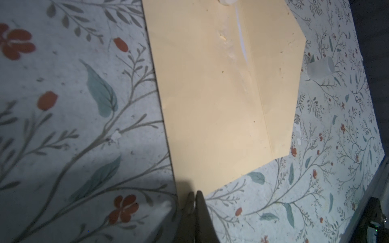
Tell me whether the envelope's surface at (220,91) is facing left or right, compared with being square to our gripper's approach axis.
Right.
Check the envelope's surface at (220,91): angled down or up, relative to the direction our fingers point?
Up.
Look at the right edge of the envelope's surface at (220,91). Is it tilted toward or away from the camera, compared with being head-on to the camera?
Away from the camera.
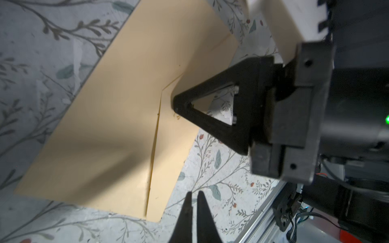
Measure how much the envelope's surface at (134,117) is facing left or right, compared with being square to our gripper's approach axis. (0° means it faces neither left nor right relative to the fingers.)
32 deg right.
